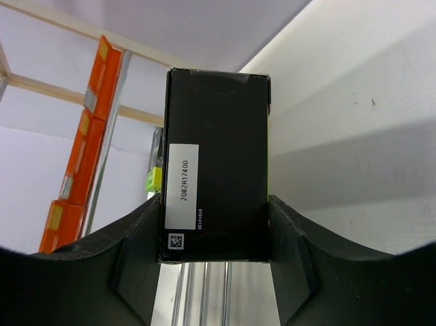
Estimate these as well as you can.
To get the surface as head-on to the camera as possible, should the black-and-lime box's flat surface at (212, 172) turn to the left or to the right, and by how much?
Turn it 4° left
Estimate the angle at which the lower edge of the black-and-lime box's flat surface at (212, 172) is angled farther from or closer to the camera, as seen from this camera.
6° closer
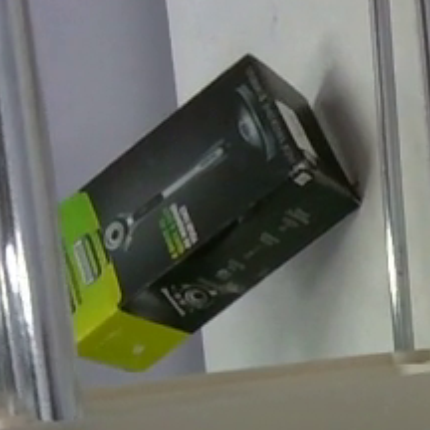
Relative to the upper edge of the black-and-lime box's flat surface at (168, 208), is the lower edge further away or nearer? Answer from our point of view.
Nearer
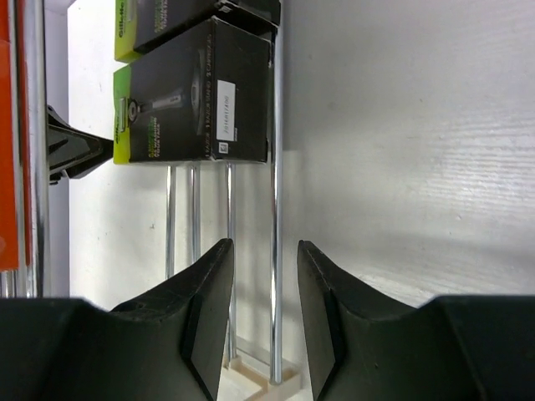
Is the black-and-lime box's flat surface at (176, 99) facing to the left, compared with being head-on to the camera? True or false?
True
